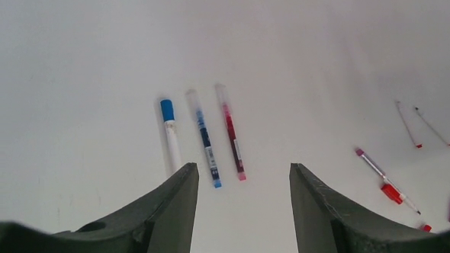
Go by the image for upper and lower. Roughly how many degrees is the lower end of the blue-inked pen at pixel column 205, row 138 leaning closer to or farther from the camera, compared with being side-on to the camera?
closer by 17°
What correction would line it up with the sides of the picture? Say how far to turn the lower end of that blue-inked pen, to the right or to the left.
turn it left by 16°
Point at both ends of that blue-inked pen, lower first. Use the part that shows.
column 219, row 187 and column 191, row 89
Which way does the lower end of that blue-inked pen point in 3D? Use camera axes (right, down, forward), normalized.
(0.28, 0.91, -0.30)
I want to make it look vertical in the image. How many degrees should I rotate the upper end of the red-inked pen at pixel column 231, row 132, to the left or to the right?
turn it right by 13°
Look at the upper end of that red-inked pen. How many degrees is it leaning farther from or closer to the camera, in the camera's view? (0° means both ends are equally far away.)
farther by 16°
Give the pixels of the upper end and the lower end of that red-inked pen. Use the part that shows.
column 220, row 83 and column 243, row 180
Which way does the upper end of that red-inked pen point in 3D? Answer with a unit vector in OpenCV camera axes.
(-0.22, -0.93, 0.30)
